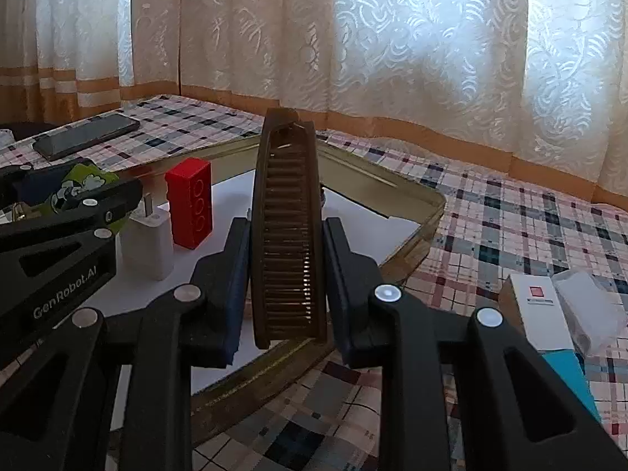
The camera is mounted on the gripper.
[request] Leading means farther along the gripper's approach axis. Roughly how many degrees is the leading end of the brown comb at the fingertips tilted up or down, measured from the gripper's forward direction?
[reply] up by 38 deg
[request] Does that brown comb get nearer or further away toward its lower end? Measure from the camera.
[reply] nearer
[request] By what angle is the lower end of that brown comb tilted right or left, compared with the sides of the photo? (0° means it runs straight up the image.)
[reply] 0 deg
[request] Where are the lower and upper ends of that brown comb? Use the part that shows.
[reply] (x=287, y=349) and (x=286, y=107)
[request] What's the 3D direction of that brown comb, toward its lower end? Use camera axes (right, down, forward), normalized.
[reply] [0.04, 0.93, -0.36]
